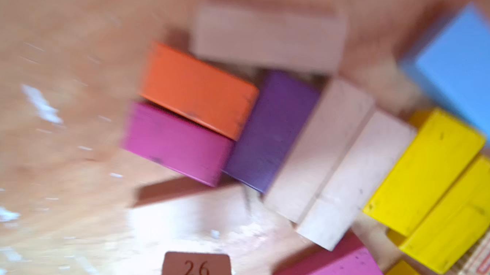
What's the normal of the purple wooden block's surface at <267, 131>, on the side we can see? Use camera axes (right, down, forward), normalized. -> [0.04, 0.16, -0.99]
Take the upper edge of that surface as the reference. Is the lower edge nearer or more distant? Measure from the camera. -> More distant
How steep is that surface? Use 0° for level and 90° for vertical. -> 0 degrees
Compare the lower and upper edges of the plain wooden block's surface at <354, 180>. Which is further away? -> Lower
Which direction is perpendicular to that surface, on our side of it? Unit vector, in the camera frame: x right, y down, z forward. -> [0.02, 0.15, -0.99]
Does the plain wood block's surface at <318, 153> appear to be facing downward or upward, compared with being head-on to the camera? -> Down
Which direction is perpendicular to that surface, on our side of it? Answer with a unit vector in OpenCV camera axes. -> [0.02, 0.15, -0.99]
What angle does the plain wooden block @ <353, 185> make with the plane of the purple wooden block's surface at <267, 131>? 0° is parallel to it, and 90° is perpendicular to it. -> 0 degrees
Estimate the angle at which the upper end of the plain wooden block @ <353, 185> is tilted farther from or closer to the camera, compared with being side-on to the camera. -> Closer by 4 degrees
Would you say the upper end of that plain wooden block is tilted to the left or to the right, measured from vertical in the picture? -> Right
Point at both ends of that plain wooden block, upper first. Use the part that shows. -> <401, 119> and <311, 242>
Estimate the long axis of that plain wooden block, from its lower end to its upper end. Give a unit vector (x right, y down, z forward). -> [0.49, -0.86, -0.12]
